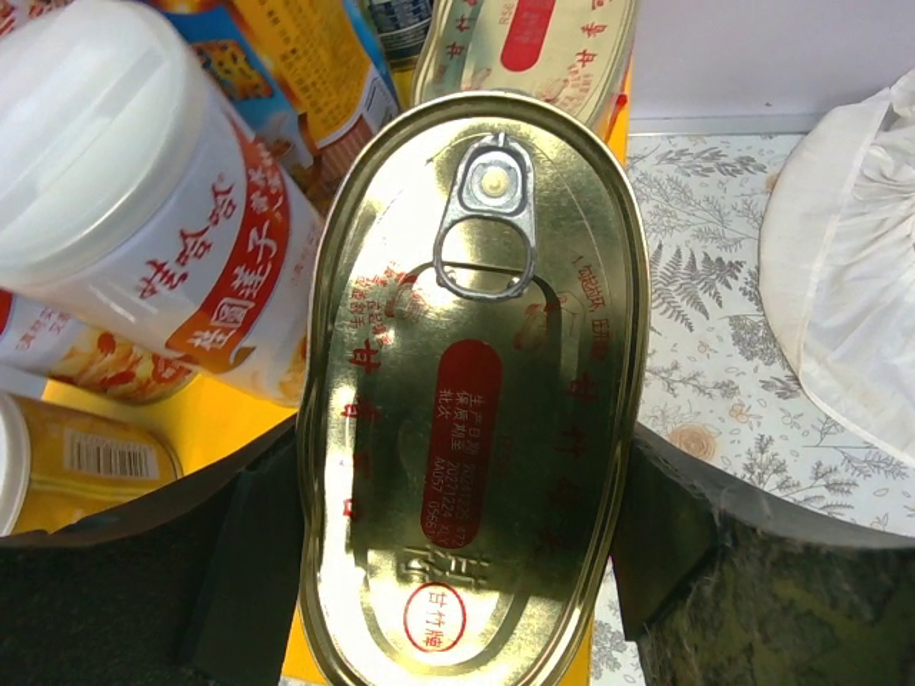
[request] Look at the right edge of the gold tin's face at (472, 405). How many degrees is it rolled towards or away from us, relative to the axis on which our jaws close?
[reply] 6° towards.
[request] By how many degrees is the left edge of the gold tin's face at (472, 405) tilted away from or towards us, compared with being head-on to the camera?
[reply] 5° away.
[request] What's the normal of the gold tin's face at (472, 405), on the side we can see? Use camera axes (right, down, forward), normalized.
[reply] x=-0.12, y=0.03, z=-0.99
